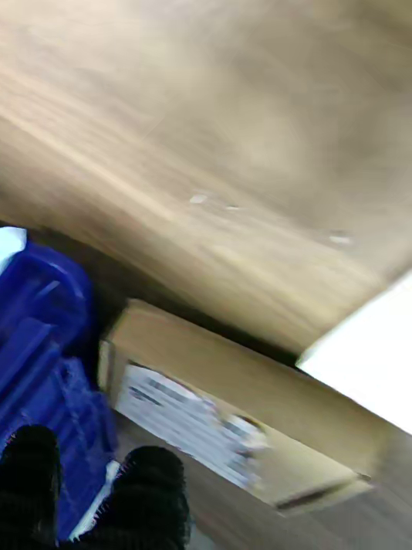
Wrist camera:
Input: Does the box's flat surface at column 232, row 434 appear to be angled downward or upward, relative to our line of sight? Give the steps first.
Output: Normal (right, down, forward): (-0.38, 0.69, -0.61)
Result: downward
